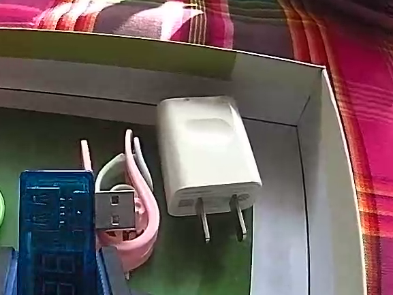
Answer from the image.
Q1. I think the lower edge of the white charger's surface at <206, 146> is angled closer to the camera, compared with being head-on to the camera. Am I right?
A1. yep

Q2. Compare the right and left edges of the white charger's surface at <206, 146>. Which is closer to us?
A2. left

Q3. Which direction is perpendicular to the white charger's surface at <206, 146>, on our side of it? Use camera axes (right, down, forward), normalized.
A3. [0.18, -0.59, -0.78]

